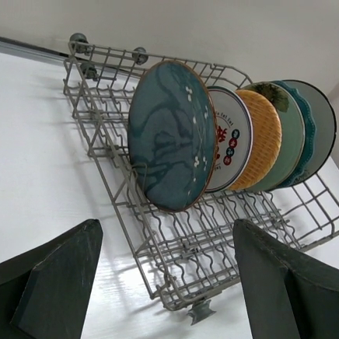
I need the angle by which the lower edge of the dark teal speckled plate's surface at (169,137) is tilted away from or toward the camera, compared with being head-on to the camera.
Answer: Away by 3 degrees.
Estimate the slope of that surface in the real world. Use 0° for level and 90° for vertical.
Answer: 88 degrees.
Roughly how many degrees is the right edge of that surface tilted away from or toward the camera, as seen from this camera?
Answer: Toward by 51 degrees.
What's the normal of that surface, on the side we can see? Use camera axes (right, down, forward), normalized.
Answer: x=-0.78, y=0.10, z=-0.62
